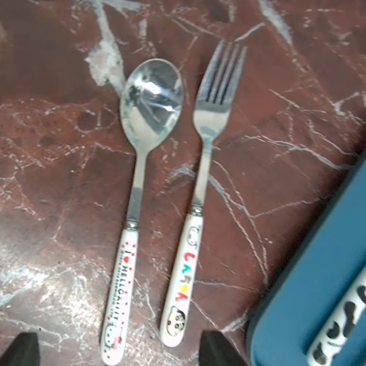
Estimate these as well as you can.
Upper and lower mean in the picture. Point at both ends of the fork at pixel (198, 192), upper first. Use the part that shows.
(225, 42) and (171, 347)
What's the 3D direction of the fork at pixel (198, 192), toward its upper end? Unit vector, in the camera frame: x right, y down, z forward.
x=0.19, y=-0.98, z=0.00
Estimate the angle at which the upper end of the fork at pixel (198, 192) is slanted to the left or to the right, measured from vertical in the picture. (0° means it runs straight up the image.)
right by 10 deg
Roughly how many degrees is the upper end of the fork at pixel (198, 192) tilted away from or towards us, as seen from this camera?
towards by 1 deg
